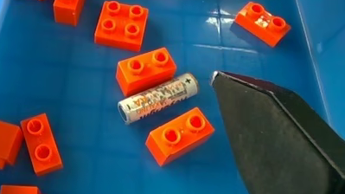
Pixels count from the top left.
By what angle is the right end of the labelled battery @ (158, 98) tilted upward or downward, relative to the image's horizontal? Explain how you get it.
Ends: right (197, 81); left (120, 114)
Result: Up by 23°

